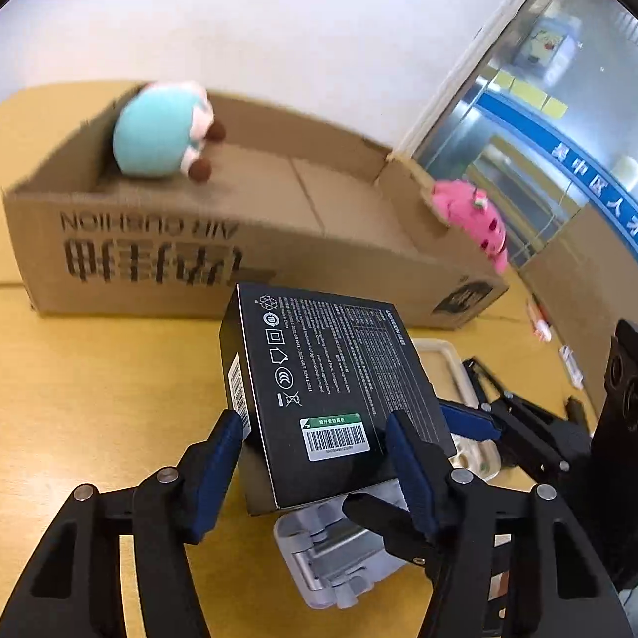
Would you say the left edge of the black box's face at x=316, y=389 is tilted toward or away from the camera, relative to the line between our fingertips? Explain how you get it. Normal (right, down, forward): [0.44, -0.59, -0.68]
Line between the fingertips: [1.00, 0.01, 0.03]
Result: toward
